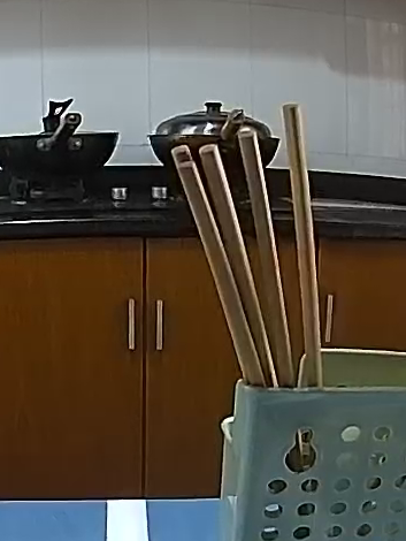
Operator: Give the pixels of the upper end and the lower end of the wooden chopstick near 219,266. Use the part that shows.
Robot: 179,146 and 256,388
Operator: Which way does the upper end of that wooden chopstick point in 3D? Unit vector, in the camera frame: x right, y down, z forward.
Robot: (-0.27, -0.84, -0.48)
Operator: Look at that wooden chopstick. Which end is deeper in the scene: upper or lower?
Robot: Lower.
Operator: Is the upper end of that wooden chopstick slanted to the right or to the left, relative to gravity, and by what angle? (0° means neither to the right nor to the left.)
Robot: 19° left.
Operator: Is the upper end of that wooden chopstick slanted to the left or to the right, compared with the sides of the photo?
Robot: Left.
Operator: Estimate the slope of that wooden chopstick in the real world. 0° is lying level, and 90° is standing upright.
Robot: 62°.
